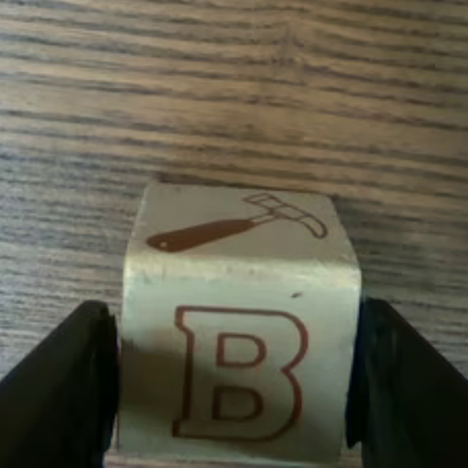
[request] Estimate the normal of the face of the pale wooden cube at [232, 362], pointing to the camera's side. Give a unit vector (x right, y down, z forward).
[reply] (0.02, 0.33, -0.95)
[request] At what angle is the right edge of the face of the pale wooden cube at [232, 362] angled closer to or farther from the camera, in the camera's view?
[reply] 1 degree farther.
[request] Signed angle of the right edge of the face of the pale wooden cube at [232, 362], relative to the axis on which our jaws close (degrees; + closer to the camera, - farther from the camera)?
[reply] -2
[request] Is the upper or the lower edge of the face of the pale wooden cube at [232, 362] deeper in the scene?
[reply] Lower.
